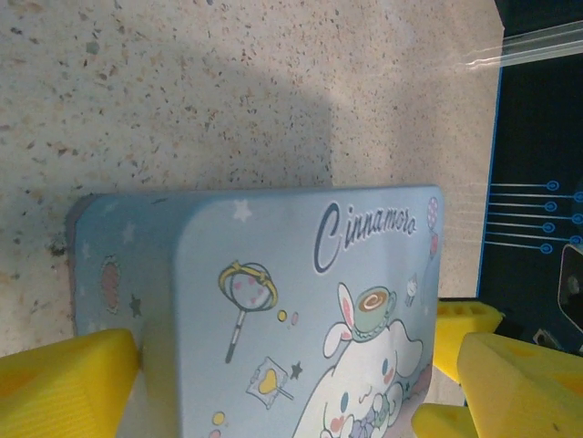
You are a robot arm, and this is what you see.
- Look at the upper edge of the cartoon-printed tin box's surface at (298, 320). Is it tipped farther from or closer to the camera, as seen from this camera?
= closer
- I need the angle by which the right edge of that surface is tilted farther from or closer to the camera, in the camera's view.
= farther by 51°
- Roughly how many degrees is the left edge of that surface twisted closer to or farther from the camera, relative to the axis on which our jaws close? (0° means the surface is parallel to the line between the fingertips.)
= closer by 49°
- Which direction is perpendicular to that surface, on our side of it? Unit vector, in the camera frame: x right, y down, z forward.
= x=0.74, y=0.08, z=-0.66
